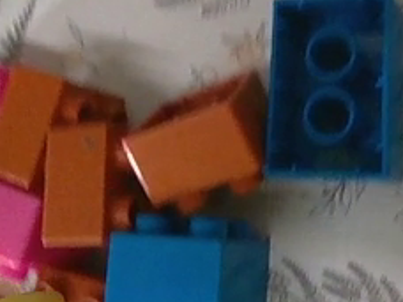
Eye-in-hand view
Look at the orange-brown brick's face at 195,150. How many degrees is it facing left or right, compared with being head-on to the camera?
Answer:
left by 19°
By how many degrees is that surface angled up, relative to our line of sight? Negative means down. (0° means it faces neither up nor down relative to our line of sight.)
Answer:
-20
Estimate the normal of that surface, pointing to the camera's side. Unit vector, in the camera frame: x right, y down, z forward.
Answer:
x=-0.30, y=0.33, z=-0.89
